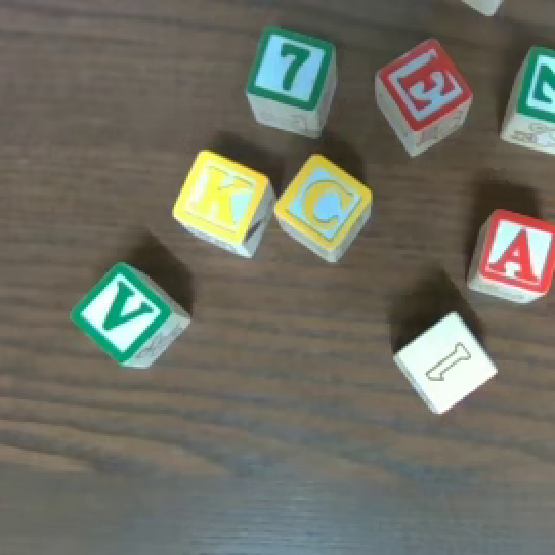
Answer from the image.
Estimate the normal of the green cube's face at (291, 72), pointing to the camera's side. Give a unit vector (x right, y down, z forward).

x=-0.14, y=-0.17, z=-0.97

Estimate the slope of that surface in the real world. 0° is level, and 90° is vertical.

1 degree.

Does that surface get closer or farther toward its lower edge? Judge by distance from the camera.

Closer.

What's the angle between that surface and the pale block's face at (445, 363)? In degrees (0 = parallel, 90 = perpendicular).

1 degree.

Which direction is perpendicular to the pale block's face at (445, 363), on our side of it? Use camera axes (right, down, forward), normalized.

x=-0.14, y=-0.15, z=-0.98

